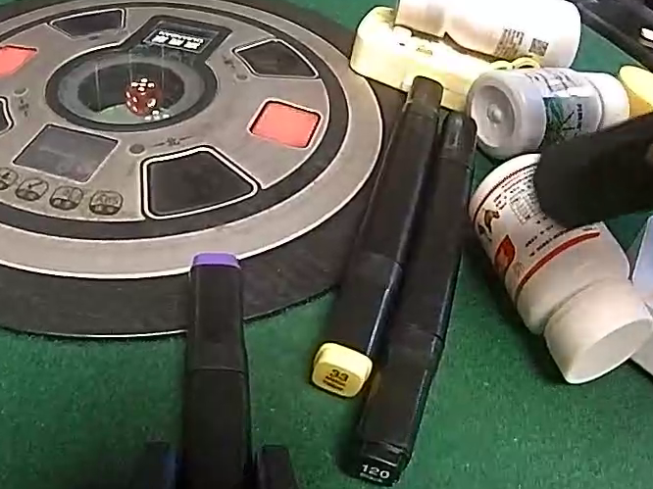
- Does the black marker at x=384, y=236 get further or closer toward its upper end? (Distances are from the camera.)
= further
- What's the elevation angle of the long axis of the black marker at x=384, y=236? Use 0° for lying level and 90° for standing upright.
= 1°
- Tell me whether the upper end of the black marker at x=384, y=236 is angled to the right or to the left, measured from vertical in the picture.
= to the right
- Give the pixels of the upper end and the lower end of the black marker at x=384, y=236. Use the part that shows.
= x=430, y=78 and x=331, y=392
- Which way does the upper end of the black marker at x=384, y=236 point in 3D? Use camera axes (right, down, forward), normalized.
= (0.28, -0.67, 0.69)
